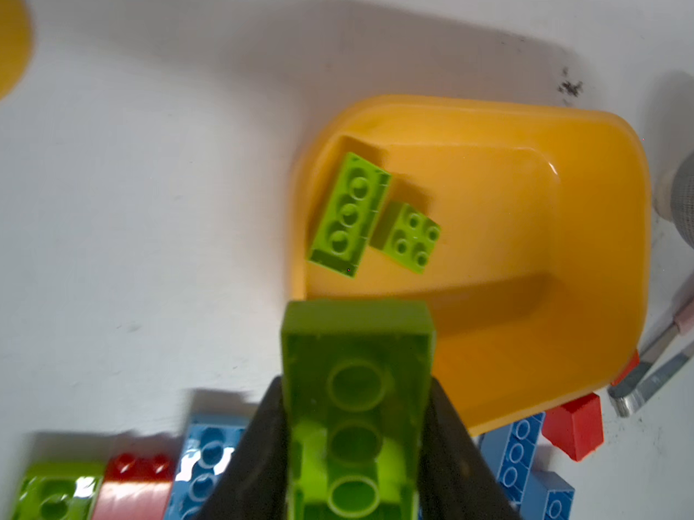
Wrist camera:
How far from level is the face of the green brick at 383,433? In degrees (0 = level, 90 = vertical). 22 degrees
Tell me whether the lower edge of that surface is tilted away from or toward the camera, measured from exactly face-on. away
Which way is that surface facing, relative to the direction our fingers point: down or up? up
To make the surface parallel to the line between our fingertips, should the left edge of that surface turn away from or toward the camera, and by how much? turn it 1 degree away from the camera
